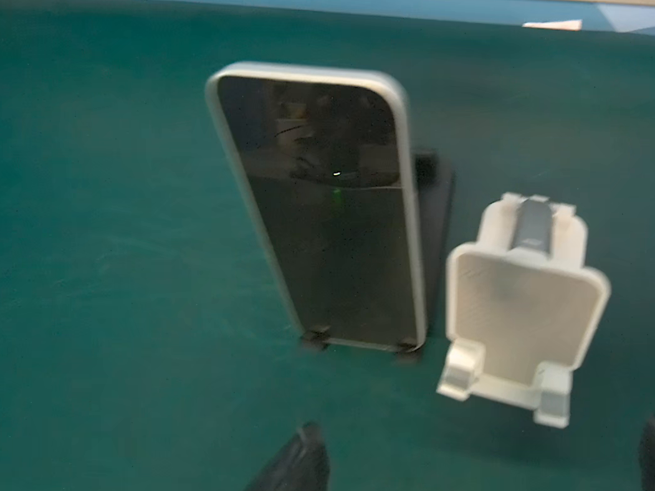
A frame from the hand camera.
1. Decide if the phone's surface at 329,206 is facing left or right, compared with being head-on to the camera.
left
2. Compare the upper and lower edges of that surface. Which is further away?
lower
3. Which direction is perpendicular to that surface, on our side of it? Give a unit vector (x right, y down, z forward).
(-0.36, 0.68, -0.64)
